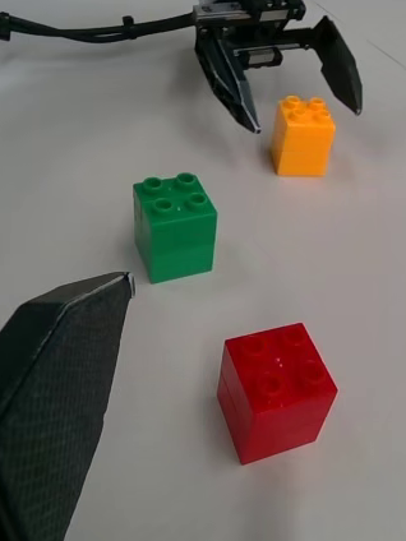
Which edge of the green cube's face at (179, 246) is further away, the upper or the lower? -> Lower
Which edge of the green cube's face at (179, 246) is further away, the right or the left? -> Right
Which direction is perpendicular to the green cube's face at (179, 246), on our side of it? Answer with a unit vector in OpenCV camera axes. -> x=0.34, y=0.67, z=-0.66
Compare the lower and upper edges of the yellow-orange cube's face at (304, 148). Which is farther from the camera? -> Lower
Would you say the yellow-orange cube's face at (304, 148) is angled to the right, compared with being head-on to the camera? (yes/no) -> Yes
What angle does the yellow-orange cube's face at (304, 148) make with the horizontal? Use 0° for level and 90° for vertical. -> 89°
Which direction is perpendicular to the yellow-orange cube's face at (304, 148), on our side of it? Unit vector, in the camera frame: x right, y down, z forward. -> x=0.10, y=0.71, z=-0.69
